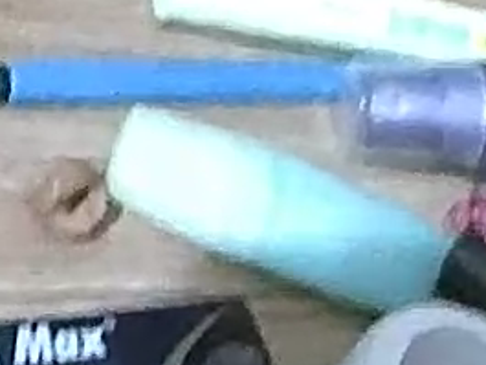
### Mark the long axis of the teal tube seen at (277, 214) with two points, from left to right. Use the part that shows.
(114, 144) and (439, 285)

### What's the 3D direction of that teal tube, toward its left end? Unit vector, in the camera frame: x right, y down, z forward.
(-0.90, -0.38, -0.20)

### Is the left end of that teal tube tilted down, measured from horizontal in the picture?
nope

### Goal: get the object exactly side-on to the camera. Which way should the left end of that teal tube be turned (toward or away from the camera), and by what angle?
turn it away from the camera by 14 degrees

